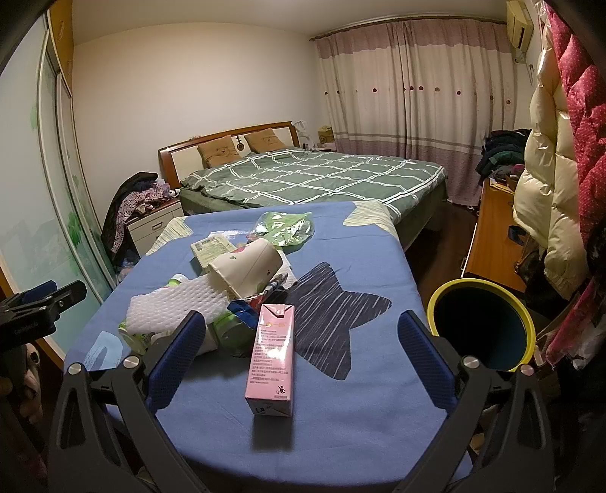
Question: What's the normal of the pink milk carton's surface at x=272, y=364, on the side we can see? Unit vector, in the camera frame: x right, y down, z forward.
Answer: (-0.01, -0.88, -0.48)

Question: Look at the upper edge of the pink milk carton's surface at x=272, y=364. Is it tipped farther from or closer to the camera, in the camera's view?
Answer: farther

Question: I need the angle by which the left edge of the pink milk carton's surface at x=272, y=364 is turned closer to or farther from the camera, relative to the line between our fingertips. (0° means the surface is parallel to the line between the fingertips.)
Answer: farther by 1 degree

